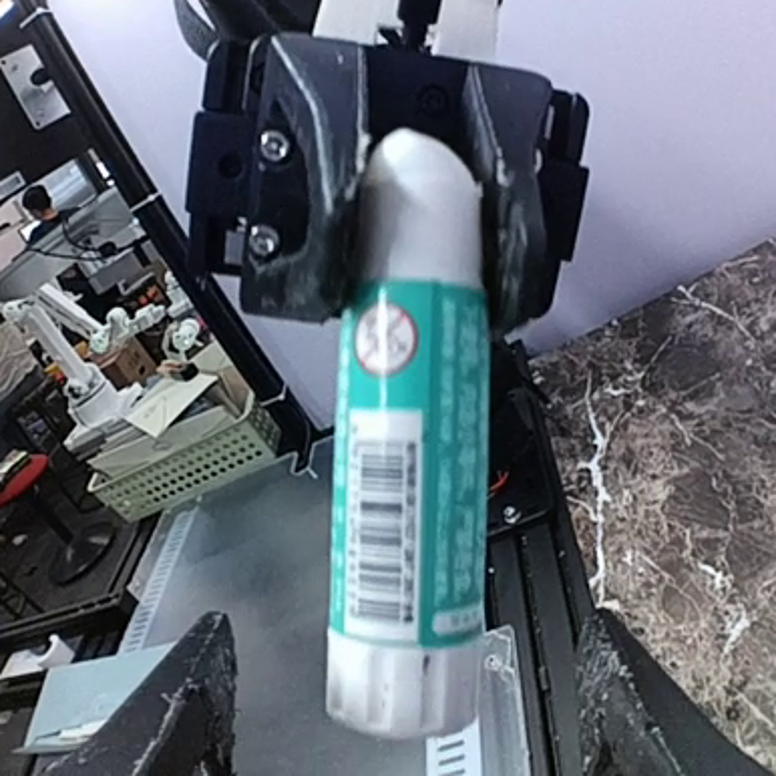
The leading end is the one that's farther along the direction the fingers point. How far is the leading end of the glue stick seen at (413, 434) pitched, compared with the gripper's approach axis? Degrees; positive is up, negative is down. 52
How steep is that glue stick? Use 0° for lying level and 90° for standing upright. 45°
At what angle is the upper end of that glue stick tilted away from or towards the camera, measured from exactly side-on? 1° away from the camera
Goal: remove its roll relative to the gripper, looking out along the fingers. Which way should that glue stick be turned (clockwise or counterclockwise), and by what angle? Turn it 3° counterclockwise
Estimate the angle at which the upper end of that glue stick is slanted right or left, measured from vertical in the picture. 2° right
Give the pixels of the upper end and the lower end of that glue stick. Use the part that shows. (424, 130) and (401, 739)
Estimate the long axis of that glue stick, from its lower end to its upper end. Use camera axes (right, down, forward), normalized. (0.04, -1.00, 0.08)
